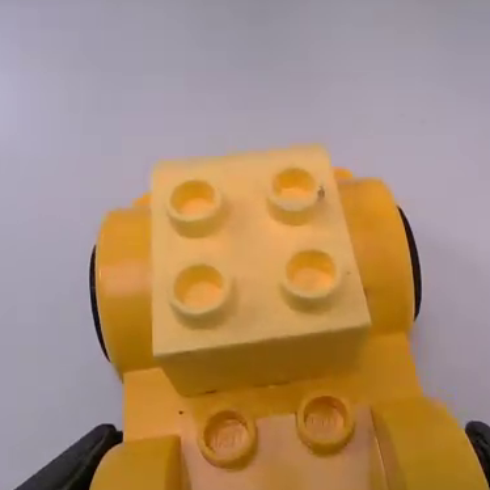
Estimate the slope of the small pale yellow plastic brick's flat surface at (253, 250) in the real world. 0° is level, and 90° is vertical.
1 degree
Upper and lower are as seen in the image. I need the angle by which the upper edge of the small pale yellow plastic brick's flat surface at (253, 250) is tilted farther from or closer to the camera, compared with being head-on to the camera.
Farther from the camera by 33 degrees
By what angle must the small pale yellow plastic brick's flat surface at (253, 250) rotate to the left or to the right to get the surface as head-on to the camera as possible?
Turn it to the right by 4 degrees
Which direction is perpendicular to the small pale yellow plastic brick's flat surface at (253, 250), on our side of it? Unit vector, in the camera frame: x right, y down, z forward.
(-0.08, -0.55, -0.83)
